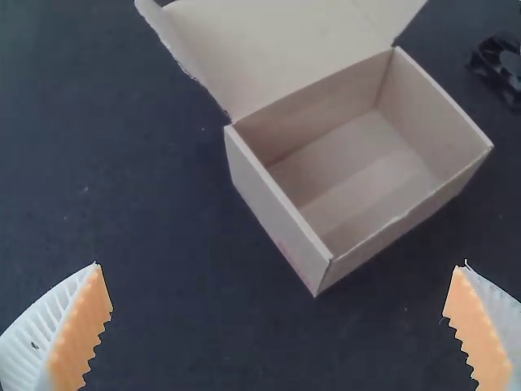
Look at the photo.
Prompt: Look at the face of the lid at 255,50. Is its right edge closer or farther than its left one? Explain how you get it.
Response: Normal (right, down, forward): x=0.16, y=-0.24, z=-0.96
Result: Farther.

